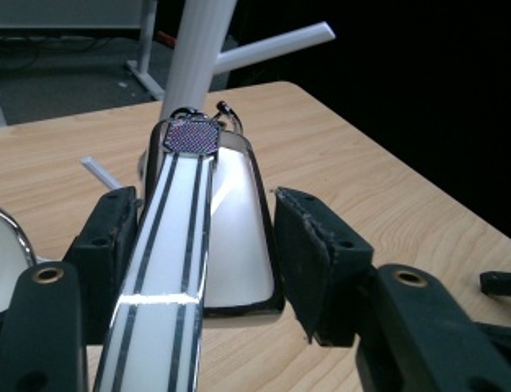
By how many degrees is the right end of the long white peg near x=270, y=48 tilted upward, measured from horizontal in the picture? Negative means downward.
17

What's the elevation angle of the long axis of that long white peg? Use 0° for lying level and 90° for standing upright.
36 degrees

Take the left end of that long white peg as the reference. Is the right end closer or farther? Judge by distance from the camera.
Closer

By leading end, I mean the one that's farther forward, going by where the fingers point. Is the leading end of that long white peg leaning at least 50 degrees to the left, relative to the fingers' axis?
Yes

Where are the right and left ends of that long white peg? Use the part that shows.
x=333, y=29 and x=213, y=66

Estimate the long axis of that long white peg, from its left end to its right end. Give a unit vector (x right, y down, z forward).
[0.95, -0.10, -0.28]

